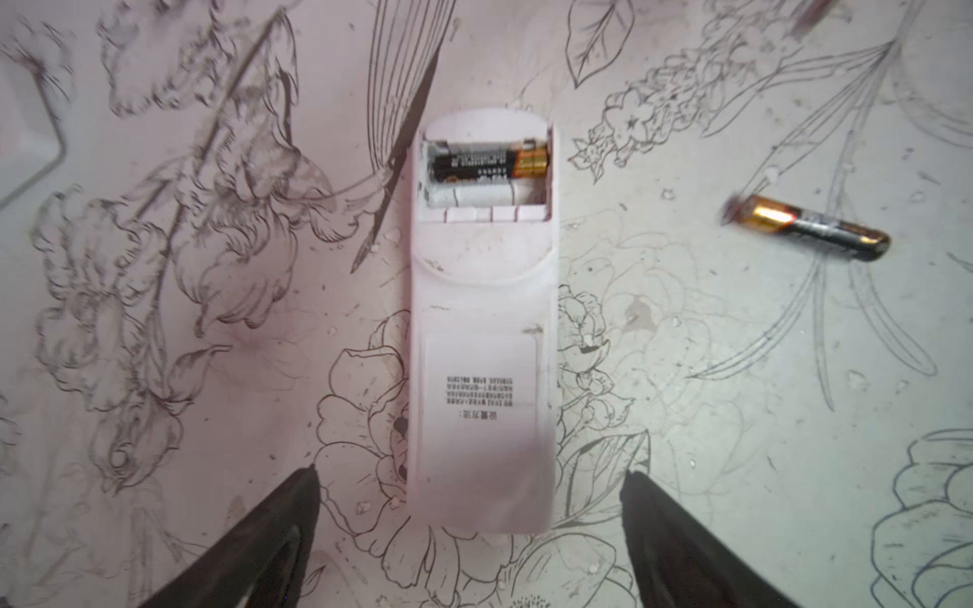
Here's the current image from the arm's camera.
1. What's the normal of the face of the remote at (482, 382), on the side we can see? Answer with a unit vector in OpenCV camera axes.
(-0.10, -0.03, -0.99)
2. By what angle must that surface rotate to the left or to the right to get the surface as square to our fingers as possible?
Turn it 11 degrees to the right
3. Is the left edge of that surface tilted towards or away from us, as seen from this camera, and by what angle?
6 degrees away from us
